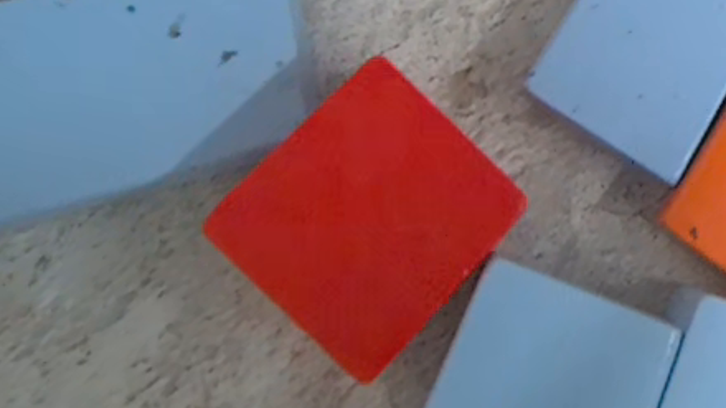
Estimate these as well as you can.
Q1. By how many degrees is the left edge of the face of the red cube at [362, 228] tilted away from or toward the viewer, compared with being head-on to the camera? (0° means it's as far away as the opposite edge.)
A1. 7° away from the viewer

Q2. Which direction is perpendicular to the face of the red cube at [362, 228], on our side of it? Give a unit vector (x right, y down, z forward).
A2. x=-0.12, y=-0.01, z=-0.99

